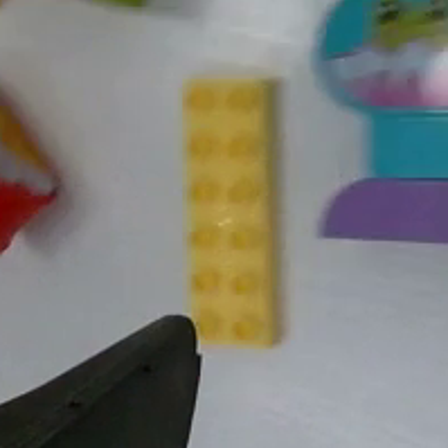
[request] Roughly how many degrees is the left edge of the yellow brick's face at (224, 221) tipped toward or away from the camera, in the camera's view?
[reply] Away from the camera by 27°.
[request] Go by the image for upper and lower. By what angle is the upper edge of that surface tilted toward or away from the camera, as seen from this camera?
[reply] Toward the camera by 9°.
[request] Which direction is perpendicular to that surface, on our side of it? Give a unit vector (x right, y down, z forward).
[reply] [-0.45, 0.13, -0.88]
